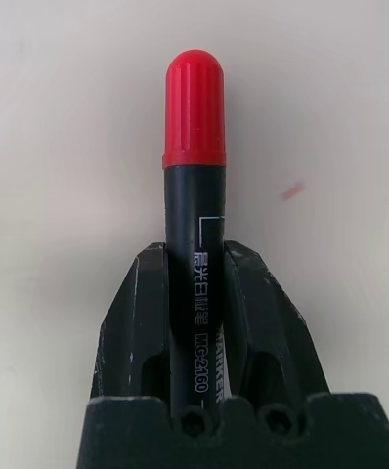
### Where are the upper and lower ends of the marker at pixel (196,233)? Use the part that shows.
(193,50) and (199,415)

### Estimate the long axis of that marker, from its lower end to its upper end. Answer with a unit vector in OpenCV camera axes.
x=-0.01, y=-1.00, z=0.01

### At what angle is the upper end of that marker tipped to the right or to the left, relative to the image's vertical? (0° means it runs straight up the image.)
Left by 1°.

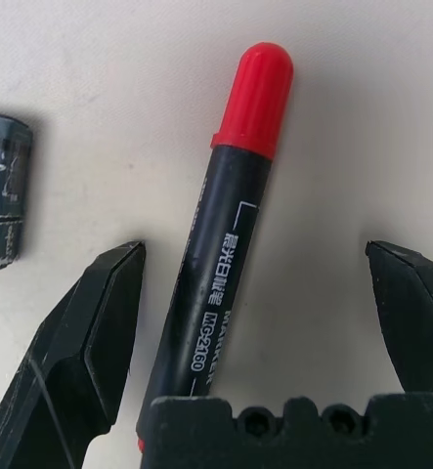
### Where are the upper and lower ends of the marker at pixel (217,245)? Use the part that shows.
(274,44) and (159,453)

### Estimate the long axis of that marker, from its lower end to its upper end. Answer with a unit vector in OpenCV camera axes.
x=0.27, y=-0.96, z=-0.03

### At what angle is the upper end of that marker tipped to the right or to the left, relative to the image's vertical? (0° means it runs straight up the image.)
Right by 16°.

